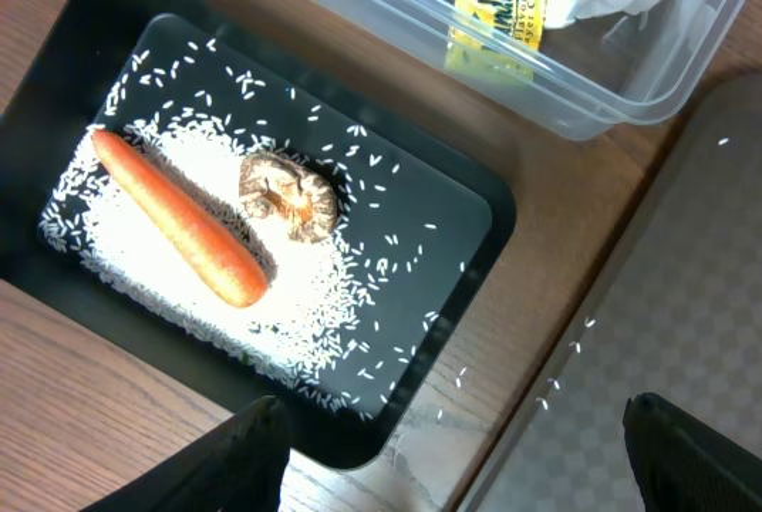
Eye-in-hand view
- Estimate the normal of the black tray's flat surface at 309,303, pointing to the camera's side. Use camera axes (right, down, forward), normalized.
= x=-0.17, y=0.02, z=-0.99
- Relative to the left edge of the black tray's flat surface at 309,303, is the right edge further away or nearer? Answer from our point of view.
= nearer
